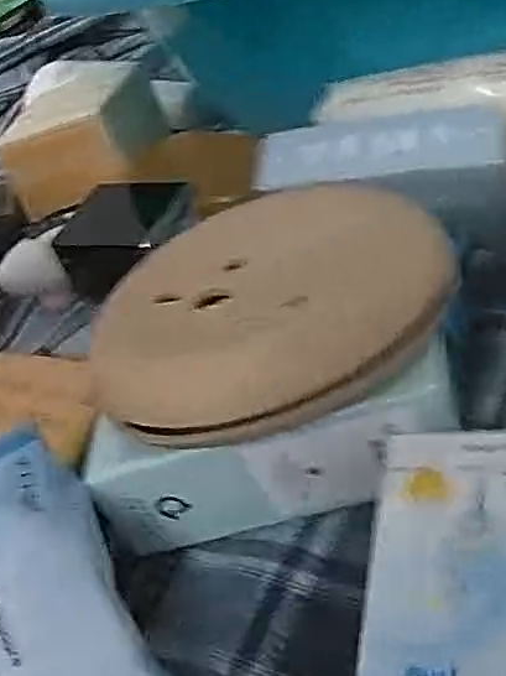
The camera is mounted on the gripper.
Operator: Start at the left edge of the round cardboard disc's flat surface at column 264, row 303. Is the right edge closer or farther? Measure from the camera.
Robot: closer
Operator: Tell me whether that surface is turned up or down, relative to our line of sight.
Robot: up
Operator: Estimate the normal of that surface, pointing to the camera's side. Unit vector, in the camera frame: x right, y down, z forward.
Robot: (-0.37, -0.75, -0.55)
